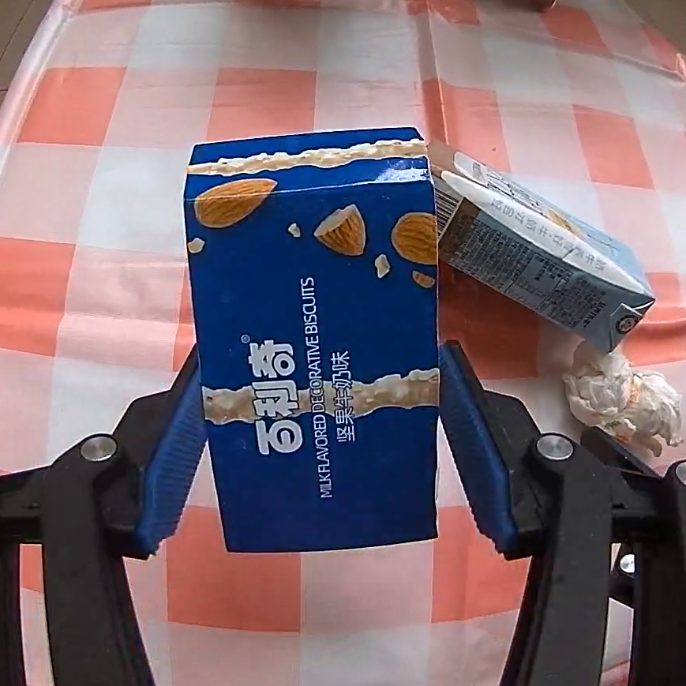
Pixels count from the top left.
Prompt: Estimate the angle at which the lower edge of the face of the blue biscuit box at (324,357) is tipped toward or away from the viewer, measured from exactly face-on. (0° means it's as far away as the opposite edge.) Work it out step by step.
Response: Normal (right, down, forward): [0.05, 0.26, -0.96]
Result: Away by 17°

